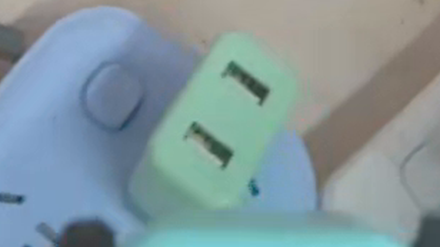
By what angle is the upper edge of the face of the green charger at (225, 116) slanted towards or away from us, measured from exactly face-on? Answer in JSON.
{"direction": "away", "degrees": 18}
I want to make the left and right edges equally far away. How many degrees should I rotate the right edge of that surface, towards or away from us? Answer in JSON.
{"turn": "towards", "degrees": 13}
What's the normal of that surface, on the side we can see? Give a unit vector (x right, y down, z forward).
(0.21, -0.30, -0.93)
